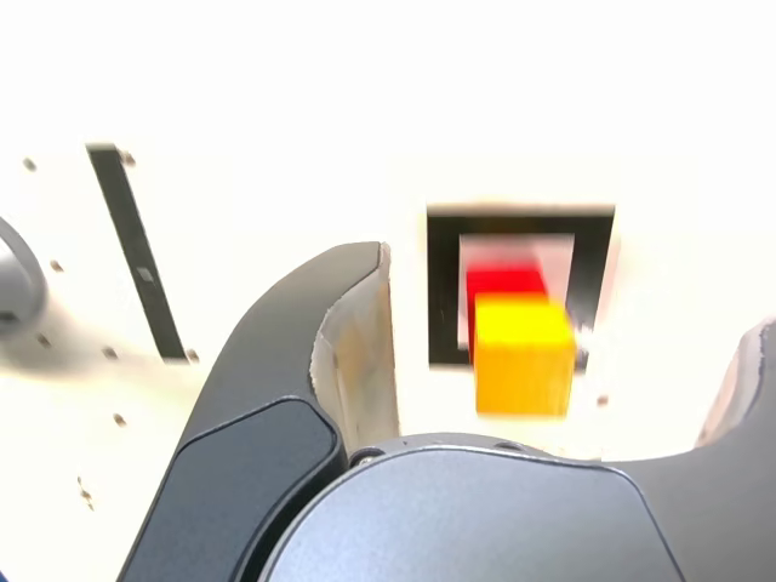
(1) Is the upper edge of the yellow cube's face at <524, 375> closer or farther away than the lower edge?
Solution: Closer.
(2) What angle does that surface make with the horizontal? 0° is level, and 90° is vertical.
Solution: 2°.
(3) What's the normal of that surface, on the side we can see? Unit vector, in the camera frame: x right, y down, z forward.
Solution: [-0.13, 0.44, -0.89]
